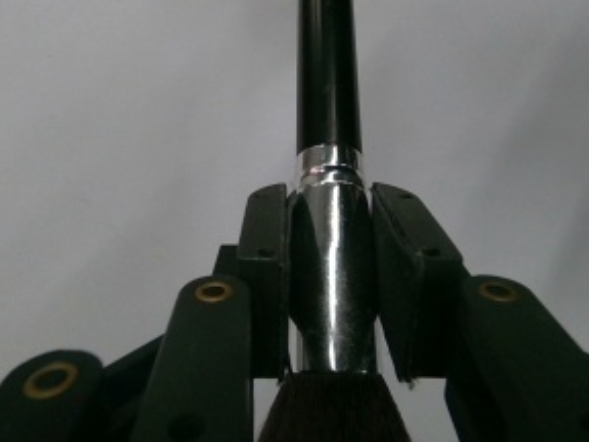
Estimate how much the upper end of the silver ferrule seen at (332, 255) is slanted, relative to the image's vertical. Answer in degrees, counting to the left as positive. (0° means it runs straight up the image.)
3

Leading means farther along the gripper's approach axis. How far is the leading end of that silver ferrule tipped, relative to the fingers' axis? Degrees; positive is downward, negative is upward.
-54

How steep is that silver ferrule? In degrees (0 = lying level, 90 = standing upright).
6 deg

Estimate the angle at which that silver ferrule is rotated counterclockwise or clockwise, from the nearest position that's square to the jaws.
counterclockwise by 2 deg

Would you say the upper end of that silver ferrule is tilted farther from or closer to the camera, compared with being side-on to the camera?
farther from the camera

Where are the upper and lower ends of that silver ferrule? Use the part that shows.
(325, 145) and (339, 371)

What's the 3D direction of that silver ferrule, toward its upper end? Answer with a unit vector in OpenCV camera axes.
x=-0.03, y=-0.96, z=0.26

